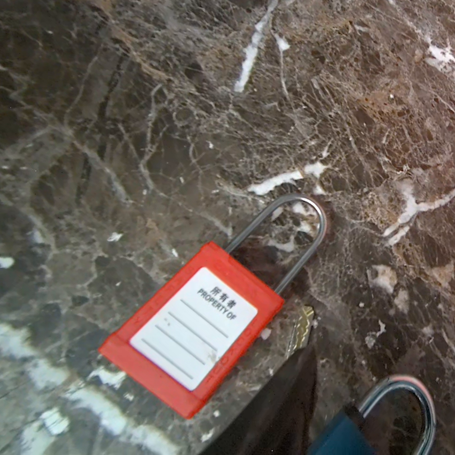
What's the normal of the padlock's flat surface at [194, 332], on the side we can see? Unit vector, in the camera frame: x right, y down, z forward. x=-0.12, y=-0.25, z=-0.96
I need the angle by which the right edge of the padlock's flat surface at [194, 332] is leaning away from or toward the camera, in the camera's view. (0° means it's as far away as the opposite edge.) Toward the camera by 11°
